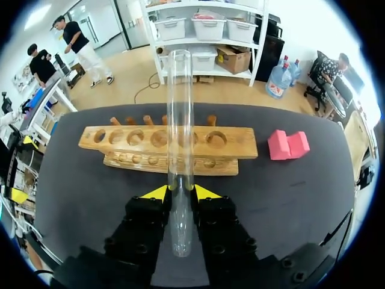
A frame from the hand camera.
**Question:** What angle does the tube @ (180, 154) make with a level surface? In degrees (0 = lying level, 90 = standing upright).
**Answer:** 26 degrees

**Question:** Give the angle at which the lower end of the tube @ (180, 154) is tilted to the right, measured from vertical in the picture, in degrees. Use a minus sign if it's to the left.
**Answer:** 0

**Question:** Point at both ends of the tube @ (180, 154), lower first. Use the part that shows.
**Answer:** (181, 256) and (181, 50)

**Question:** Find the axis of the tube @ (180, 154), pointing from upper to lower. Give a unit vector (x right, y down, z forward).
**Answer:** (0.00, 1.00, 0.01)

